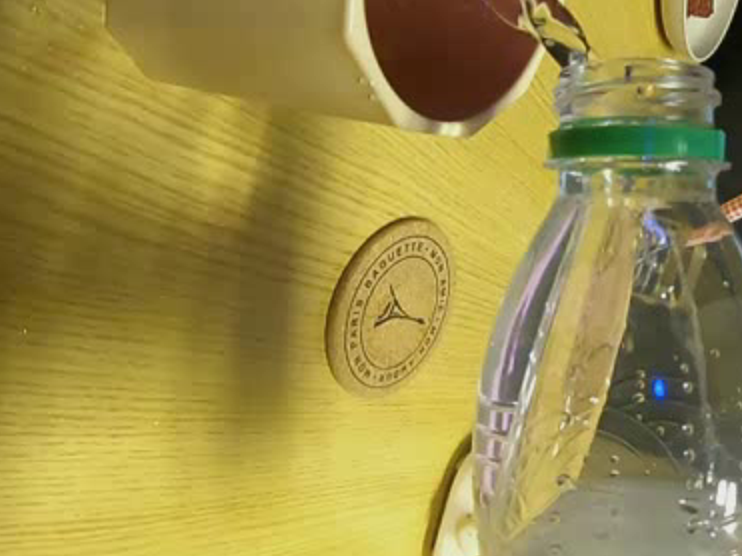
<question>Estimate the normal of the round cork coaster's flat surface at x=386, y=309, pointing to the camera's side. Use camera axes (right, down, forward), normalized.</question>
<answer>(0.75, 0.17, -0.64)</answer>
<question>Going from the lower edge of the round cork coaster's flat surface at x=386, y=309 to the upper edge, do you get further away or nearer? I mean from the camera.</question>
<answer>Nearer</answer>
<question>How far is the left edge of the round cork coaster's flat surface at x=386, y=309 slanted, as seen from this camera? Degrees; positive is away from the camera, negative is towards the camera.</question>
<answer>-51</answer>
